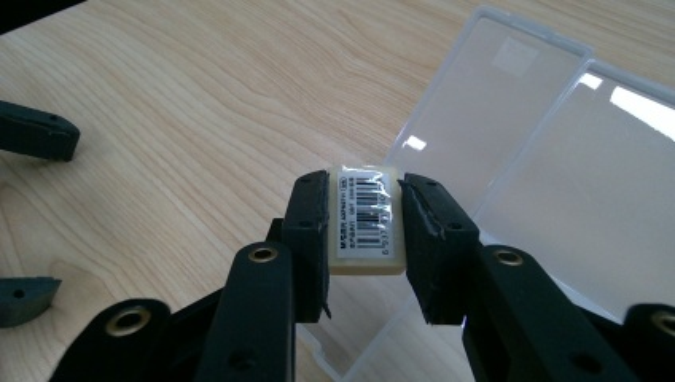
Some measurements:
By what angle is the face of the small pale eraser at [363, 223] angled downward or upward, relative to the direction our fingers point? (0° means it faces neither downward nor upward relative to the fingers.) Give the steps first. Normal (right, down, forward): (0.05, -0.46, -0.89)
Fingers: (-0.01, -0.31, 0.95)
Result: 45° up
